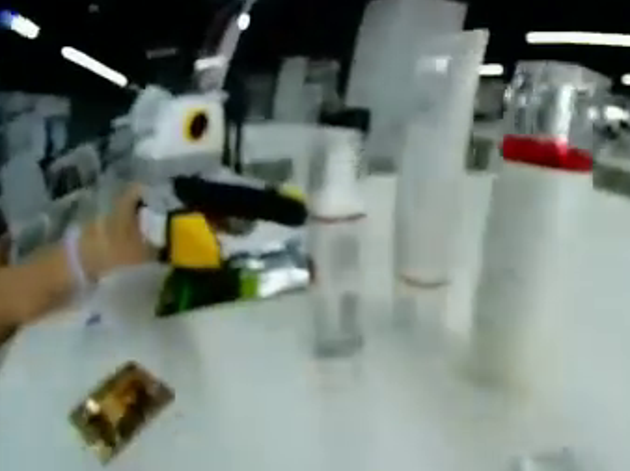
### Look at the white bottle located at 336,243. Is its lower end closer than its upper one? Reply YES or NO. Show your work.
Ends: lower 341,356; upper 342,131
Axis, upper to lower (right, down, forward): (0.03, 0.97, 0.22)
Result: NO

